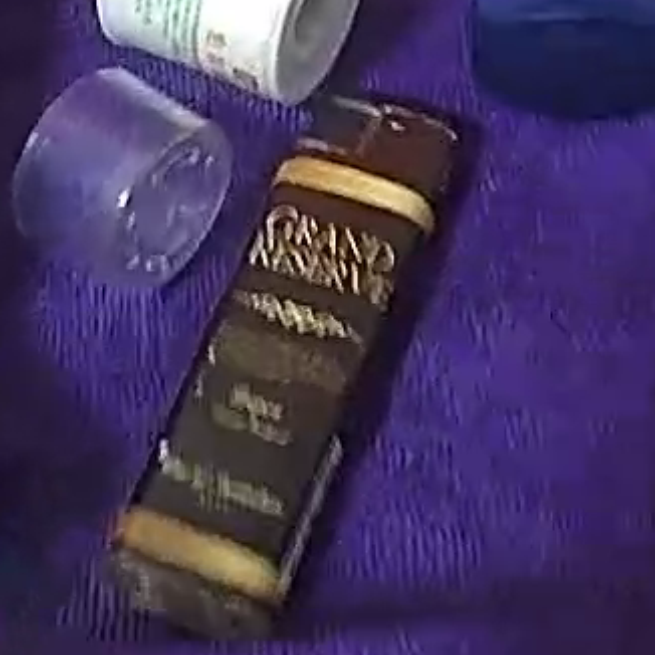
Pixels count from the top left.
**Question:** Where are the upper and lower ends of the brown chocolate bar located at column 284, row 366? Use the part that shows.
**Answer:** column 399, row 97 and column 175, row 635

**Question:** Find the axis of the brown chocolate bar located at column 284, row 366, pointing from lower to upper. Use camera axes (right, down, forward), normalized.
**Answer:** (0.35, -0.85, 0.40)

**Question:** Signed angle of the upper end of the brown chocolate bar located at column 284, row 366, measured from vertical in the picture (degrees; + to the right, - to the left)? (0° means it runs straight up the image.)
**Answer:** 23

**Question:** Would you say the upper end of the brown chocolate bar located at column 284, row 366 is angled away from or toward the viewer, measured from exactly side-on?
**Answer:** away from the viewer

